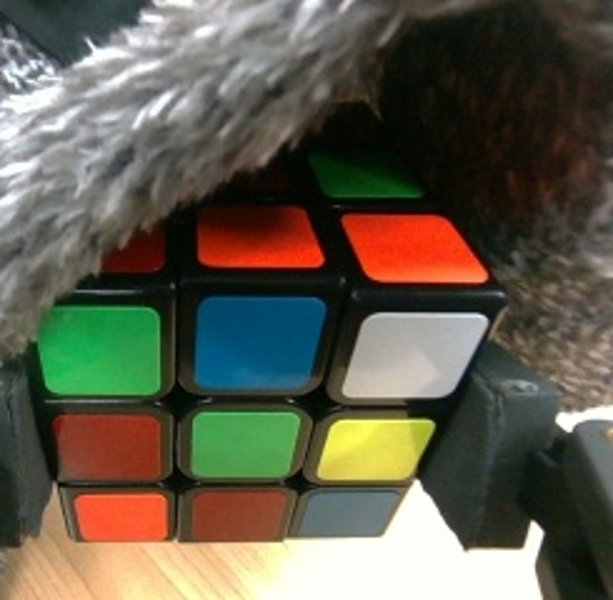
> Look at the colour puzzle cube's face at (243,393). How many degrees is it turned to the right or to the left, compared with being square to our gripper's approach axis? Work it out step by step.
Normal (right, down, forward): x=0.19, y=0.58, z=-0.80
Fingers: x=-0.22, y=-0.31, z=0.93
Result: 0 degrees.
